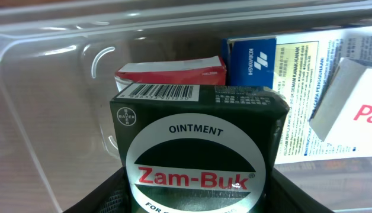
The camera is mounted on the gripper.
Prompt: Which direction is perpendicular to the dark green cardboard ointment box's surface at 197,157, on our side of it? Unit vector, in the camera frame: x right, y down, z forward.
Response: x=-0.11, y=0.31, z=-0.94

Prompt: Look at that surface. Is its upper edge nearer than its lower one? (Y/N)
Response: Y

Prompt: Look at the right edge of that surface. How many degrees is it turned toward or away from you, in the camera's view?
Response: 4° toward me

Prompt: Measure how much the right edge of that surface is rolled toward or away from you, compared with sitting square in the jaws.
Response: 5° toward me

